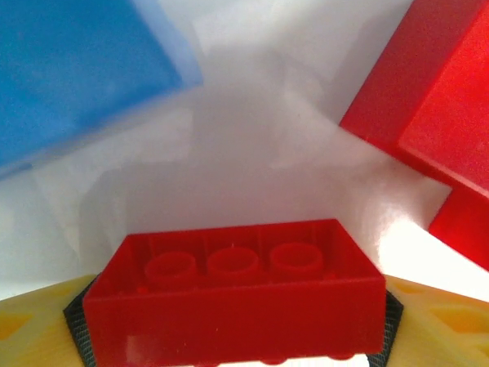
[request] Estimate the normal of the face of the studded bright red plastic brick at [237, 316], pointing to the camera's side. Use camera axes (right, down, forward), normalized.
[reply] (0.06, 0.19, -0.98)
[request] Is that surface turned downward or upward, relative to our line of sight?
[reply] down
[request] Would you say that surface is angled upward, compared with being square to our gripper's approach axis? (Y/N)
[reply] Y
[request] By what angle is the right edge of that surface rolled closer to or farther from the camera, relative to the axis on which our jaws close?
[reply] farther by 1 degree
